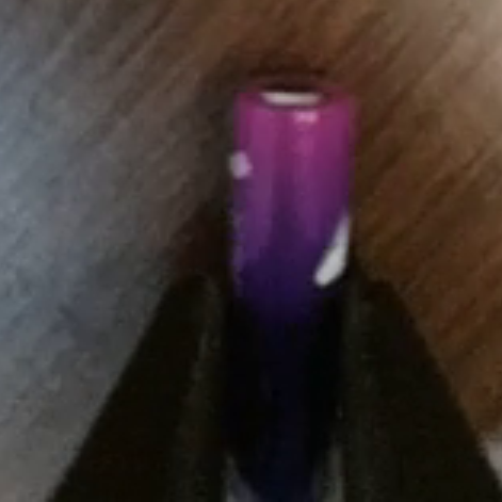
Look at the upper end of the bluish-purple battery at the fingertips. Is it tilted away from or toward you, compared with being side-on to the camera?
Toward me.
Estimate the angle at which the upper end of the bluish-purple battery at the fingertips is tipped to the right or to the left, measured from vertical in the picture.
3 deg to the right.
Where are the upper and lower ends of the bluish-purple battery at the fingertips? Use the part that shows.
(295, 80) and (274, 501)
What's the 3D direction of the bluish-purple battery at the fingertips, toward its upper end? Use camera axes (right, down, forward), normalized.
[0.03, -0.90, -0.44]
